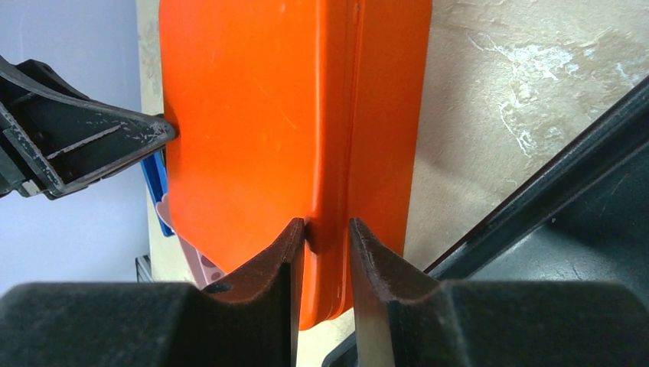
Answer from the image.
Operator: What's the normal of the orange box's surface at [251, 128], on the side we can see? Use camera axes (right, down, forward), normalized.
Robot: x=-0.74, y=0.15, z=-0.66
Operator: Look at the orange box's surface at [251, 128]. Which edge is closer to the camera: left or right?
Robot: the right edge
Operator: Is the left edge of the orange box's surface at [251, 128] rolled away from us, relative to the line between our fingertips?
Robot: yes
